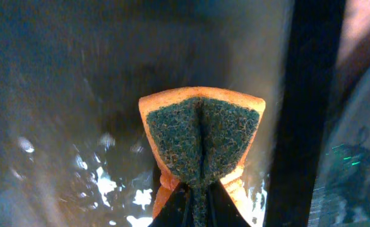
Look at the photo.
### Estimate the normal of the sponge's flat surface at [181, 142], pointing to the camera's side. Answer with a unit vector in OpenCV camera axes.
x=0.00, y=-0.21, z=-0.98

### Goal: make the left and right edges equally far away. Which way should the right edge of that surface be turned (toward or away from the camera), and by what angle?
turn it away from the camera by 1 deg

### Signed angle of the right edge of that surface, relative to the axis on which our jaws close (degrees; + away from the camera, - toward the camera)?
4

